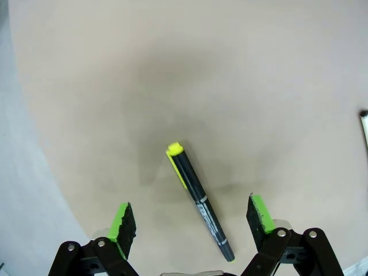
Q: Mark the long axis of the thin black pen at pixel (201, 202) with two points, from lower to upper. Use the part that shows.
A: (232, 260) and (172, 144)
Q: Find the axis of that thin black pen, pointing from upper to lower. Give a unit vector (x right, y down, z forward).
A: (0.42, 0.87, 0.25)
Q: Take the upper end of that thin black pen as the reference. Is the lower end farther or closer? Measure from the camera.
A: farther
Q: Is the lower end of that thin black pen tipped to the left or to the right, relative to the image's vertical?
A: right
